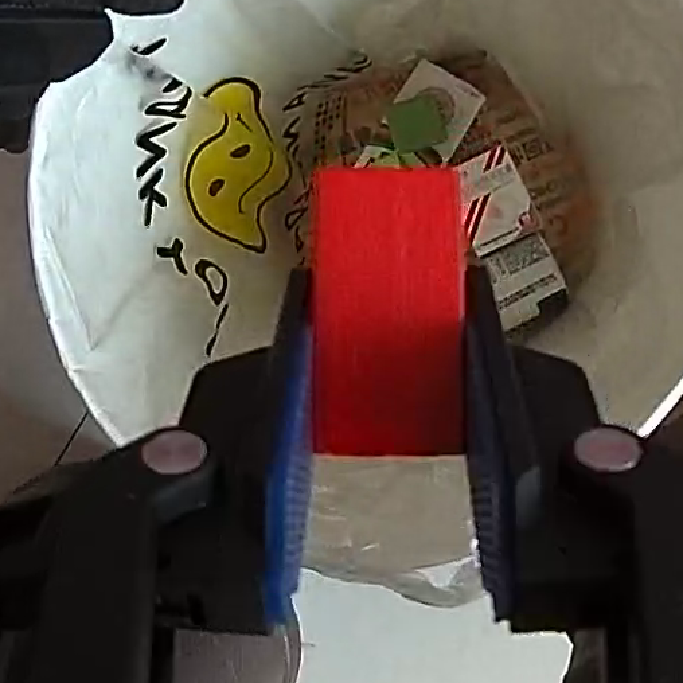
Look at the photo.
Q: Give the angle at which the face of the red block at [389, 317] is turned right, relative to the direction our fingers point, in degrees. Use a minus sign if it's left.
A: -2
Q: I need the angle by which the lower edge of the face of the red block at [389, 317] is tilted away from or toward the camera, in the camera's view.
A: 0 deg
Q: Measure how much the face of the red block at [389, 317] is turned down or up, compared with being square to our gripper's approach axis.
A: up by 30 deg
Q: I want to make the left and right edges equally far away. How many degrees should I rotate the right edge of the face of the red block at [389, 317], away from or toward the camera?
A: turn it away from the camera by 1 deg
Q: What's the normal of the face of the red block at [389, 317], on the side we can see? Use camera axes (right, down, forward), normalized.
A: (-0.08, 0.04, -1.00)
